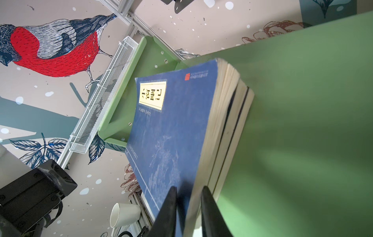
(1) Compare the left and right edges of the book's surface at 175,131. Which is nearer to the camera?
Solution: right
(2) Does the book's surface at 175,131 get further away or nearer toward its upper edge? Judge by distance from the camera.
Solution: further away
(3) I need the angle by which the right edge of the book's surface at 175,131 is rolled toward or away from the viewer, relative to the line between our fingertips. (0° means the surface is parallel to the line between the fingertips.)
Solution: toward by 53 degrees
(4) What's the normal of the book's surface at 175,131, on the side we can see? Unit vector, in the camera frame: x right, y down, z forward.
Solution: (-0.80, -0.19, -0.57)
